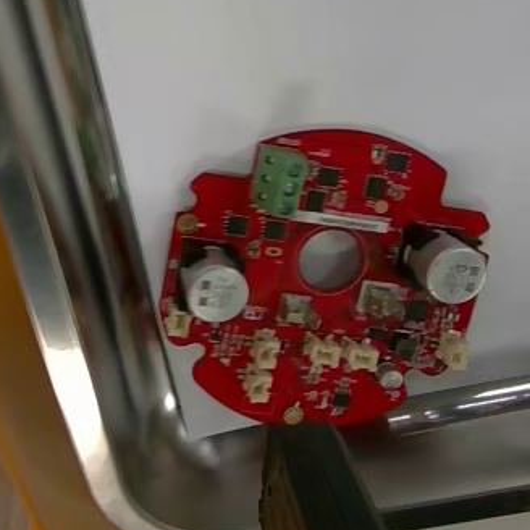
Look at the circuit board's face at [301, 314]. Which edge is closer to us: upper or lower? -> the upper edge
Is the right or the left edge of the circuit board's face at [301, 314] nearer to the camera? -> the left edge
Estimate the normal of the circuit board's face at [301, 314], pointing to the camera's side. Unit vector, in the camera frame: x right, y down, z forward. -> [0.24, 0.37, -0.90]
